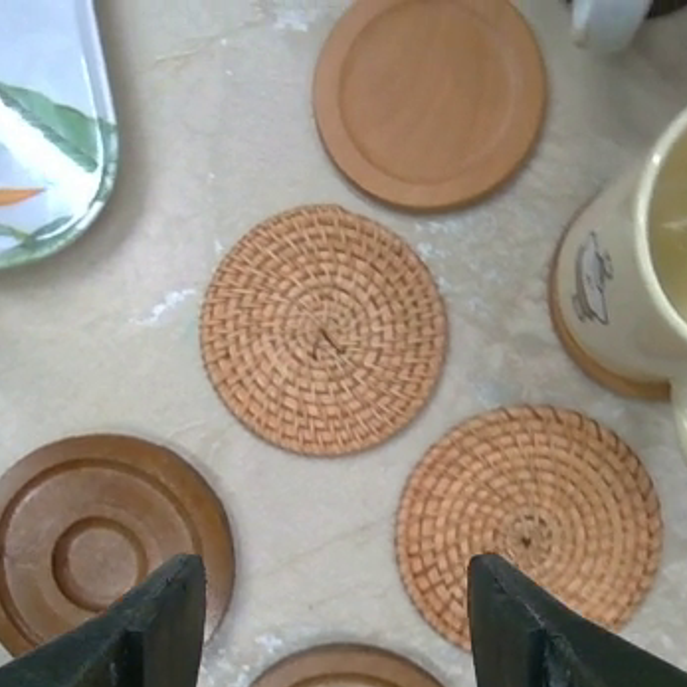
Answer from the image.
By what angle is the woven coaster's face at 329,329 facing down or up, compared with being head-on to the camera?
6 degrees up
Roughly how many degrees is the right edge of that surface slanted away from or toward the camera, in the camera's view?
4 degrees toward
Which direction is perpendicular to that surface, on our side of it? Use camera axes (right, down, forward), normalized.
(-0.05, -0.09, -1.00)
